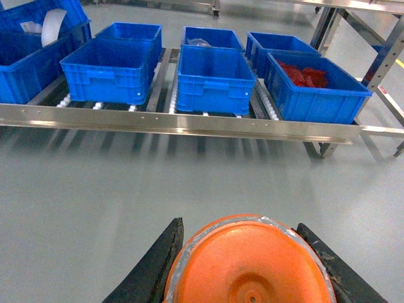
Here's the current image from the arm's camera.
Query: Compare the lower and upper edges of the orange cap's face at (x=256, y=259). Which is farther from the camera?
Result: Upper.
